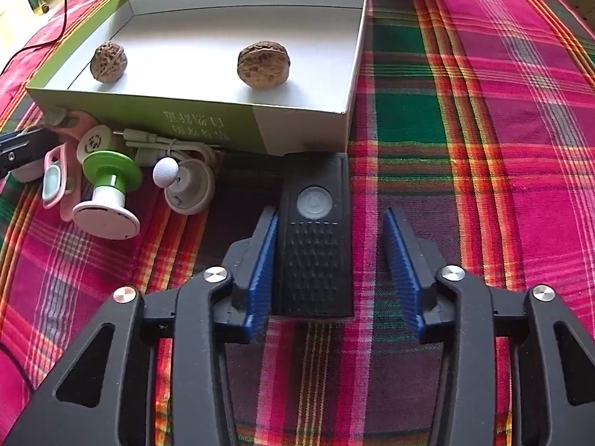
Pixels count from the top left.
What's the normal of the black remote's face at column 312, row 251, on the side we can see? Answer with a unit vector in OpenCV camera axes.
x=-0.12, y=-0.32, z=-0.94
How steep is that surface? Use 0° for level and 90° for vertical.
4°.
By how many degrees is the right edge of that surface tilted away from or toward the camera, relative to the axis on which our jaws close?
2° toward.
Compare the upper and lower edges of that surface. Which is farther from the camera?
Upper.
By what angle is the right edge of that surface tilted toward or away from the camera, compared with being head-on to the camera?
5° toward.
